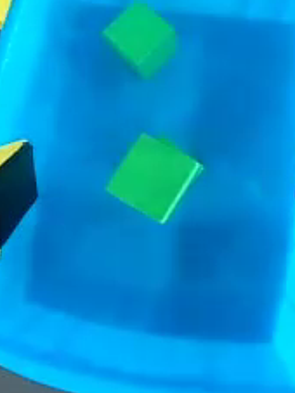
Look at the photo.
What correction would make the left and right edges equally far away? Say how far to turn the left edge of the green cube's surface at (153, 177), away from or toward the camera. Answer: turn it 6° toward the camera
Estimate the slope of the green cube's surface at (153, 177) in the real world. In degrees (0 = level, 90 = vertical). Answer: 2°
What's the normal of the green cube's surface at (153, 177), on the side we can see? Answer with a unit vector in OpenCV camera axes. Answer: x=-0.12, y=0.03, z=-0.99
